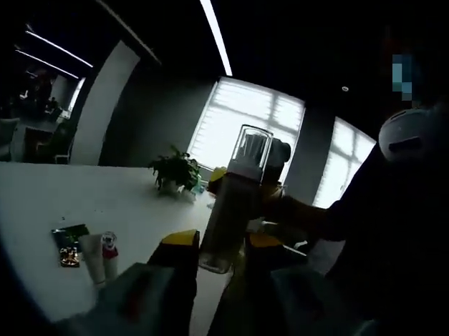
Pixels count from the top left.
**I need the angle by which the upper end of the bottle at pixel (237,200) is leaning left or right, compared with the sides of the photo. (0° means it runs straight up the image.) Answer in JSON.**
{"direction": "right", "degrees": 17}

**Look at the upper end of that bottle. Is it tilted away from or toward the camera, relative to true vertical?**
Away.

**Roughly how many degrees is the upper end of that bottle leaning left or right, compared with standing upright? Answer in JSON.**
{"direction": "left", "degrees": 5}

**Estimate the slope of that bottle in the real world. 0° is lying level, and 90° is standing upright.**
81 degrees.

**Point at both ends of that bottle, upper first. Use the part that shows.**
(257,127) and (212,271)

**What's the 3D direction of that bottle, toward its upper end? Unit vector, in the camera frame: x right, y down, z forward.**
x=0.29, y=-0.95, z=0.10

